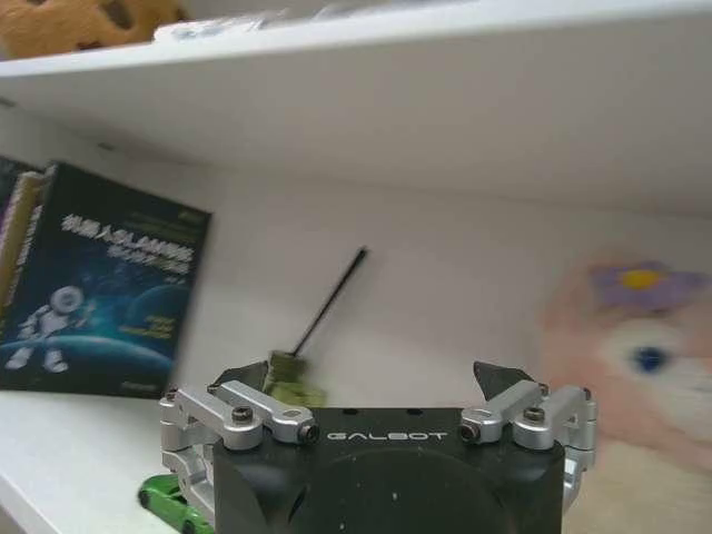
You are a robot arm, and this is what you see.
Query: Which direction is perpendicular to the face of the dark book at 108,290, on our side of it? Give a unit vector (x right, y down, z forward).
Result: (0.67, 0.02, -0.74)
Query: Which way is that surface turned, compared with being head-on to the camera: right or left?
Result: right
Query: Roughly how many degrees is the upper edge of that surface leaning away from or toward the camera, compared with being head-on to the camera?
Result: toward the camera by 4°
